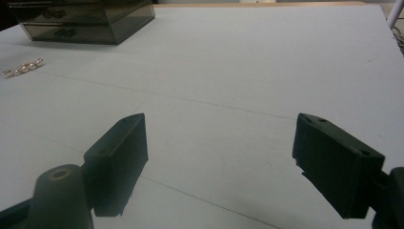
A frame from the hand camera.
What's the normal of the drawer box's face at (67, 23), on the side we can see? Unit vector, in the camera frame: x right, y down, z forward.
[-0.36, 0.66, -0.66]

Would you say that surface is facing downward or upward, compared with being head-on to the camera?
Downward

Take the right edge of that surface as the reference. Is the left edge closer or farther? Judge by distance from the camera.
Farther

